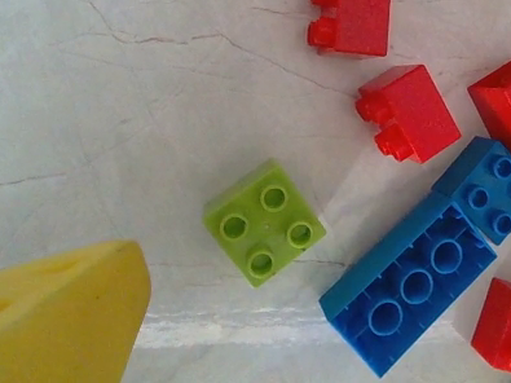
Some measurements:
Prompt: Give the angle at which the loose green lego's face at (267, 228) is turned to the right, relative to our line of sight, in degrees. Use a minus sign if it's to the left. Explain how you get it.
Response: Normal (right, down, forward): [0.08, 0.14, -0.99]
Result: 6

